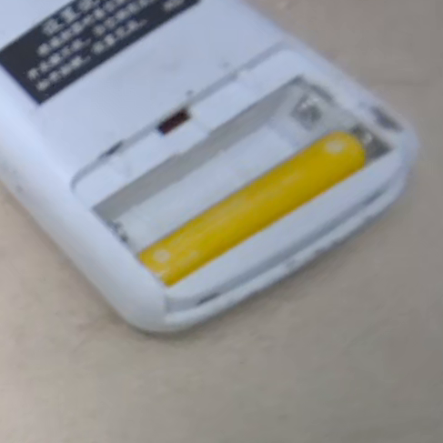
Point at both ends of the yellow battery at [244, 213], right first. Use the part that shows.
[360, 141] and [148, 273]
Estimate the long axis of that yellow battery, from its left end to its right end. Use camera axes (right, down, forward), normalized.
[0.69, -0.44, 0.57]
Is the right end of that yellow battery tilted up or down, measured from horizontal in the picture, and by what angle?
32 degrees up
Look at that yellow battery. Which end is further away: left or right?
Right
